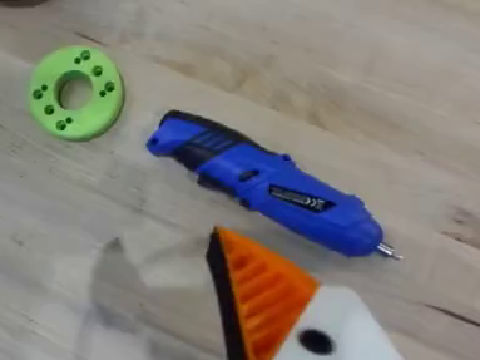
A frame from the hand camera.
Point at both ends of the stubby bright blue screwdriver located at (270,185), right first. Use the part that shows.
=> (398,261) and (160,120)
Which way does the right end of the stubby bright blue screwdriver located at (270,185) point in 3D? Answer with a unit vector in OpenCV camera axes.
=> (0.84, 0.54, 0.05)
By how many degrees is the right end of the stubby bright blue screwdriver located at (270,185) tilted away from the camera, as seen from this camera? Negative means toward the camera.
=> 6
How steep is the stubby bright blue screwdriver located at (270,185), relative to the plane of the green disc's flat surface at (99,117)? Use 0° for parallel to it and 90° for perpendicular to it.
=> 1 degree
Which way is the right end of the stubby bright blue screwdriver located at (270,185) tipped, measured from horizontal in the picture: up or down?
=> down
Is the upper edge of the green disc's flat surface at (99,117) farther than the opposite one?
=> yes
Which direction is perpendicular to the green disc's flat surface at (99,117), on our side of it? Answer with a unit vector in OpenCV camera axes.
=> (0.14, -0.11, -0.98)
